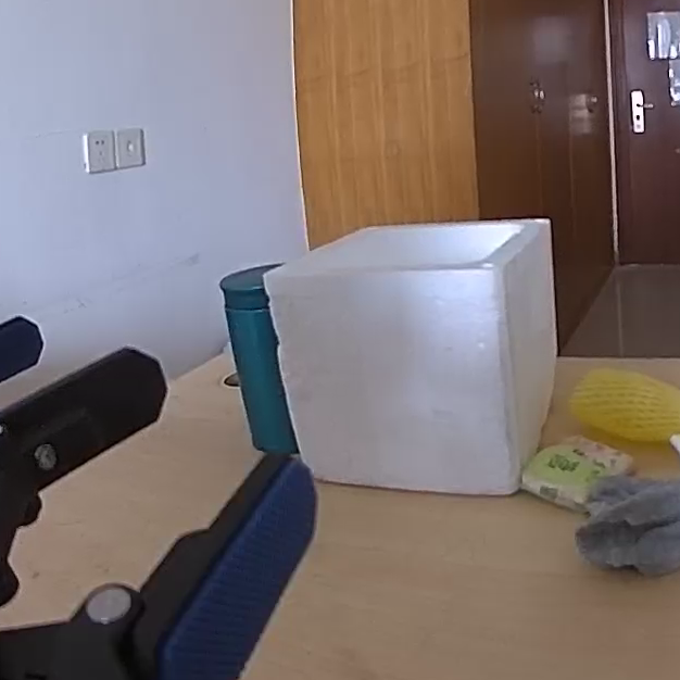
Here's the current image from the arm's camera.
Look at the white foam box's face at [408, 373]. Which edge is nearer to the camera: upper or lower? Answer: upper
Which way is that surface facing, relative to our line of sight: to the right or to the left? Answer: left
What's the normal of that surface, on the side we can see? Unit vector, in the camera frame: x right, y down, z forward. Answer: (-0.46, 0.33, -0.82)
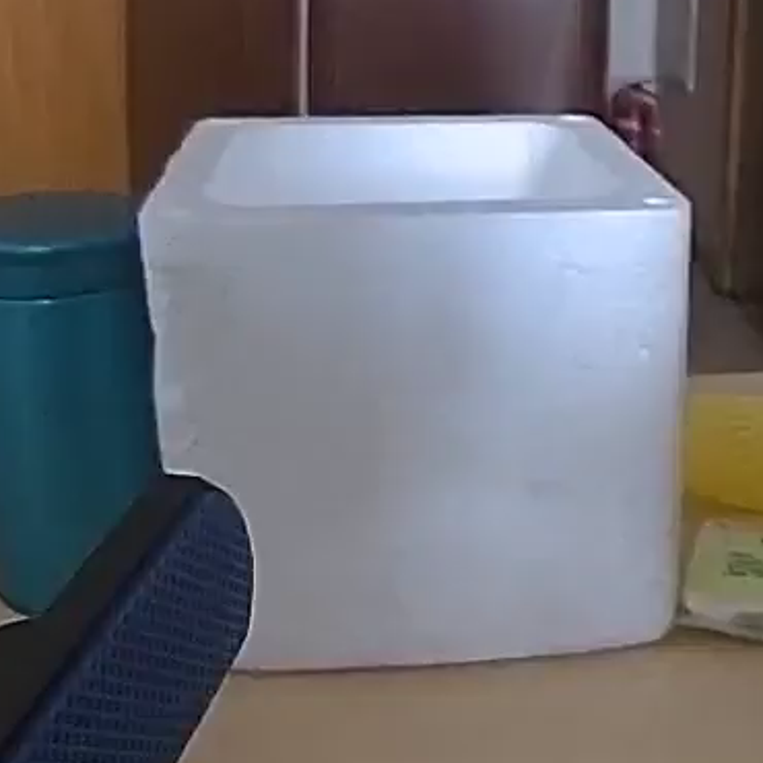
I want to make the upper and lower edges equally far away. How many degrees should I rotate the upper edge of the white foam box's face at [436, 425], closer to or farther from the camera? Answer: turn it farther from the camera by 23 degrees
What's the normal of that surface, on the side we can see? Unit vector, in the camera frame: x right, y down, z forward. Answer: (0.02, 0.35, -0.94)
